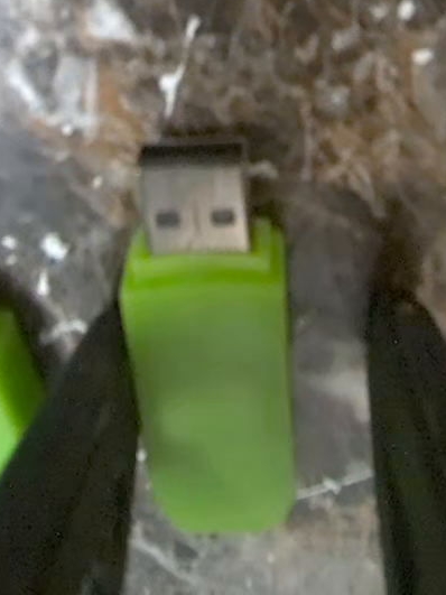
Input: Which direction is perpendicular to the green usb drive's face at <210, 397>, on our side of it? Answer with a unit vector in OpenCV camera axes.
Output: (-0.01, 0.74, -0.67)
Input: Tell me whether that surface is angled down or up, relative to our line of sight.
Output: down
